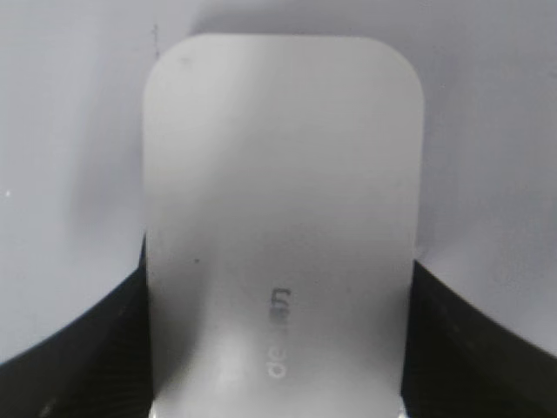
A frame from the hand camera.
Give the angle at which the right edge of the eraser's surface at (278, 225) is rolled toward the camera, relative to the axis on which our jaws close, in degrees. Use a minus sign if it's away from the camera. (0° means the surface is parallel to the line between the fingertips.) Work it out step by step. Normal (right, down, forward): (0.00, 0.16, -0.99)
Line between the fingertips: (1.00, -0.01, 0.02)
Result: 1
